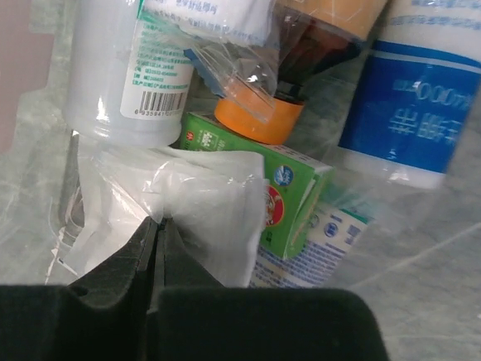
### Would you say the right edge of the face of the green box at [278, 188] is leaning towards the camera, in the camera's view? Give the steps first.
Normal (right, down, forward): (-0.37, 0.19, -0.91)
Result: Yes

